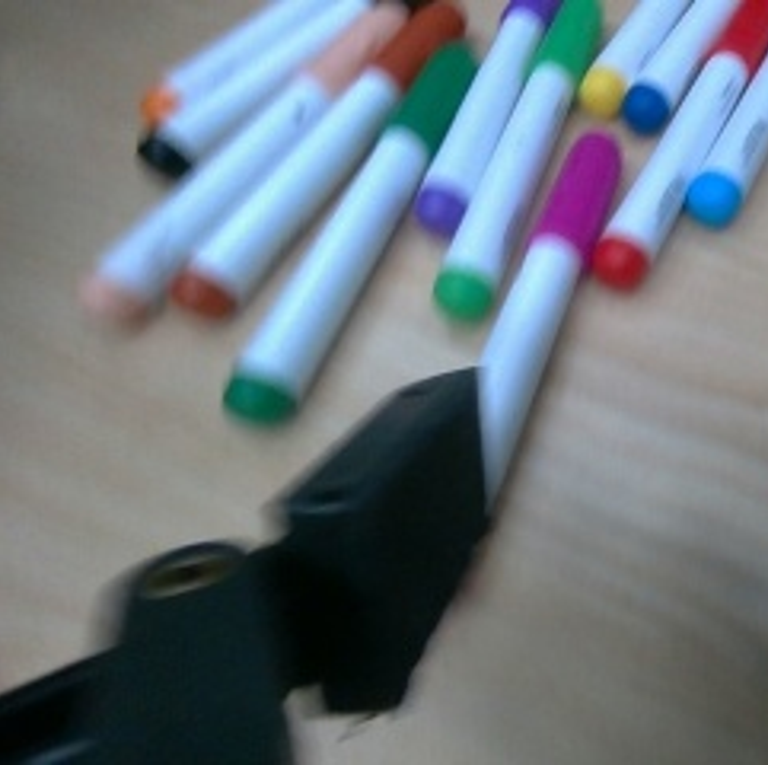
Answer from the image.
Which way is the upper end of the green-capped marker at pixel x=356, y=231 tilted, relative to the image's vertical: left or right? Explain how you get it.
Ends: upper x=462, y=45; lower x=250, y=421
Result: Right

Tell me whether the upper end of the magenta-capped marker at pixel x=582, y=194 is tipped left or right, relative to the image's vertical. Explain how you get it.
Ends: upper x=607, y=132; lower x=558, y=255
Result: Right

